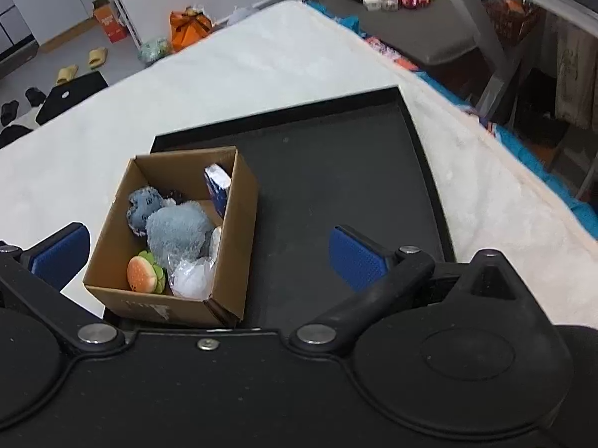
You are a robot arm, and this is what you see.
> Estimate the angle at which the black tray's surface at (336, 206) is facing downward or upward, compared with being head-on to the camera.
Up by 32 degrees.
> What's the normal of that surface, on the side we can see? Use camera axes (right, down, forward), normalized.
x=-0.16, y=-0.50, z=-0.85
